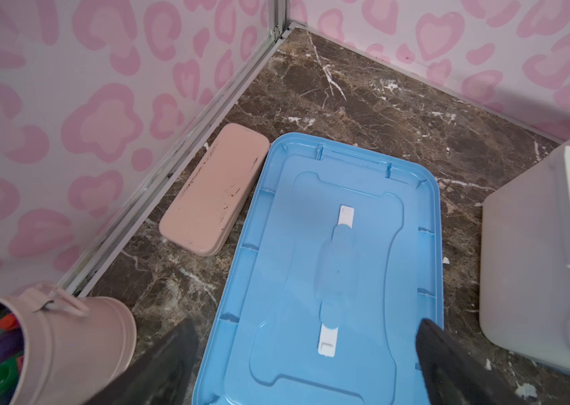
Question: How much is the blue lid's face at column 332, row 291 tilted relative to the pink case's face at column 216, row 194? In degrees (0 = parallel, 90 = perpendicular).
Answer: 3°.

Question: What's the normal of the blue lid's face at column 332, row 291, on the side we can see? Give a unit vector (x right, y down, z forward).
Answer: x=0.01, y=-0.39, z=-0.92

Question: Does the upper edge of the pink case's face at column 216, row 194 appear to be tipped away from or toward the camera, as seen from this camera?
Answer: Away from the camera.

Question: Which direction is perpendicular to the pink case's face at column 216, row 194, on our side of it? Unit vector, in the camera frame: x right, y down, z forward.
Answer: x=0.05, y=-0.37, z=-0.93

